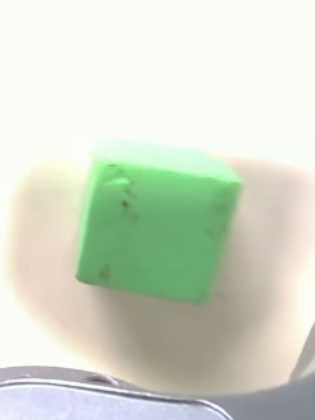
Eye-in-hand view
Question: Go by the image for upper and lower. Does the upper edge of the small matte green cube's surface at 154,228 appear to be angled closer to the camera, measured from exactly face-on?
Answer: yes

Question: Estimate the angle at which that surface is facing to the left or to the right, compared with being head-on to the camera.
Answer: right by 6 deg

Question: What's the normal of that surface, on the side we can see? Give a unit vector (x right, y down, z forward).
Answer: [0.11, 0.32, -0.94]

